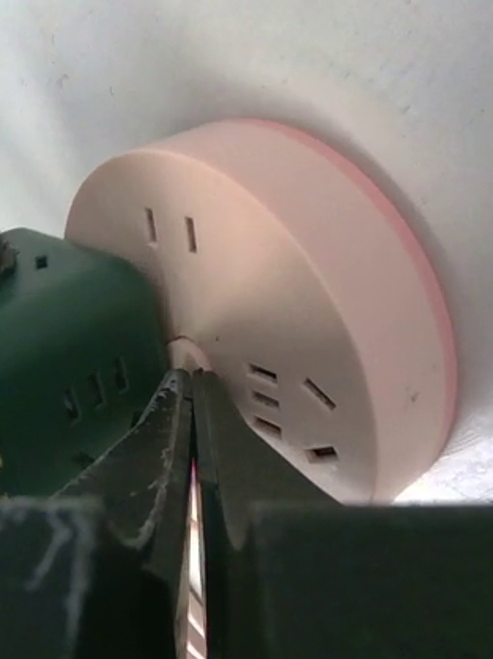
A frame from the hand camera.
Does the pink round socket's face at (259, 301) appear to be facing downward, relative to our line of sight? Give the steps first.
Normal (right, down, forward): (-0.65, 0.40, -0.65)
Result: yes

